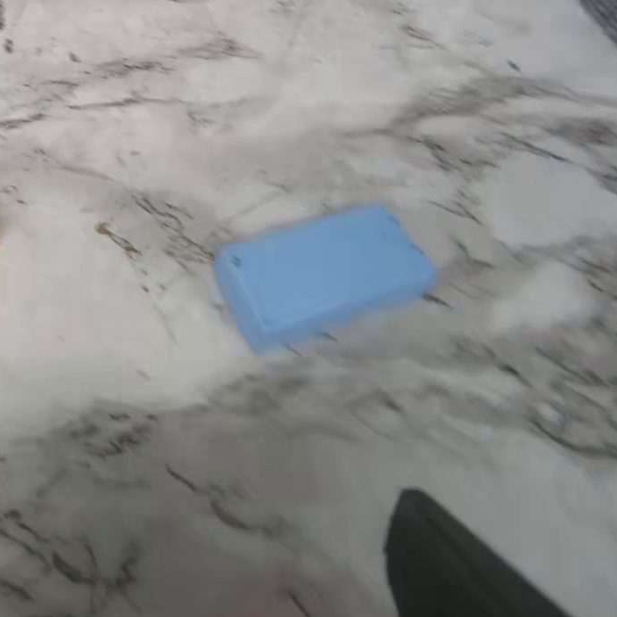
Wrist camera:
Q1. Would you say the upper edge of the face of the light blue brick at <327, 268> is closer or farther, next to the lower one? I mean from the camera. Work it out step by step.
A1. Normal (right, down, forward): [0.26, -0.47, -0.84]
Result: farther

